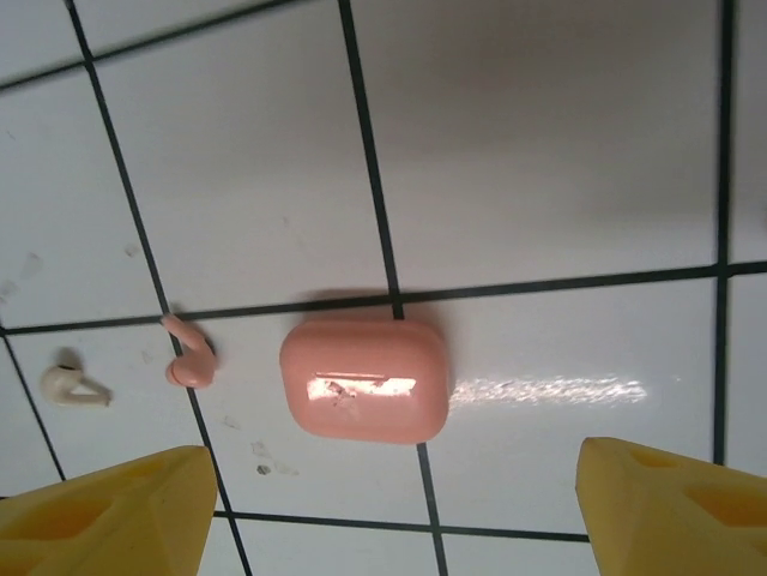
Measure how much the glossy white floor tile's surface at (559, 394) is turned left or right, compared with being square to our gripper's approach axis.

Left by 15°

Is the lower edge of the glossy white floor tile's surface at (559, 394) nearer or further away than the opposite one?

Further away

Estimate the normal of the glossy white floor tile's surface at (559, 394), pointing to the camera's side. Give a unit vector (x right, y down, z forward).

(-0.27, 0.30, -0.92)

